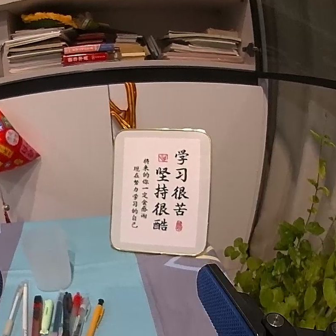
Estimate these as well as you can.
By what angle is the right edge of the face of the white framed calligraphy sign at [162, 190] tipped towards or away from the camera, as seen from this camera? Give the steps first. Normal (right, down, forward): x=-0.04, y=-0.09, z=-1.00
Result: 3° towards
